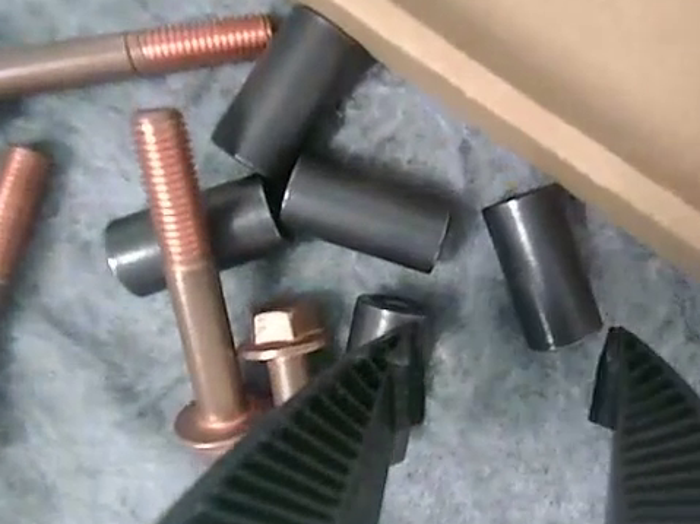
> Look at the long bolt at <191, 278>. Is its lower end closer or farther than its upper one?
Farther.
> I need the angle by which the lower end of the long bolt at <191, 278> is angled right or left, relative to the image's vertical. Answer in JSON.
{"direction": "right", "degrees": 13}
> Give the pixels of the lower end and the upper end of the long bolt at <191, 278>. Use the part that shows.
<229, 443> and <152, 110>
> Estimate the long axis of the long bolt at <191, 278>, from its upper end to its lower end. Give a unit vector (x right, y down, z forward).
x=0.15, y=0.94, z=0.30
